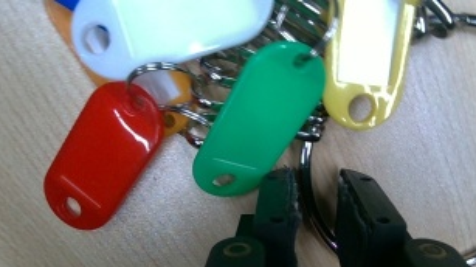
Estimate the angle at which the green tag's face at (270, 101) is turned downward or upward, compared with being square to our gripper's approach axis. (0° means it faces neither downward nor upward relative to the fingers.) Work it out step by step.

Normal (right, down, forward): (0.07, 0.41, -0.91)
Fingers: (0.14, -0.16, 0.98)
Result: 15° down.

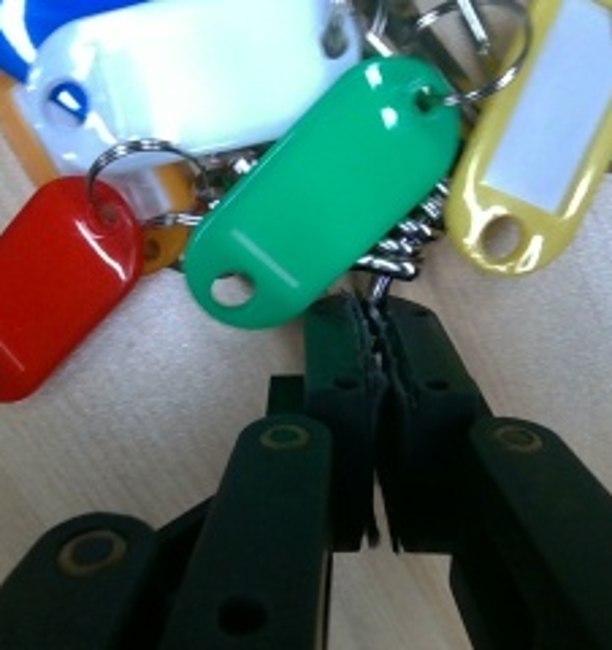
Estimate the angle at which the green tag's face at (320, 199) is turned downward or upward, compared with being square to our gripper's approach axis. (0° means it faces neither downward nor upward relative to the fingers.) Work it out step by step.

Normal (right, down, forward): (0.04, 0.31, -0.95)
Fingers: (0.01, -0.31, 0.95)
Result: 0°.

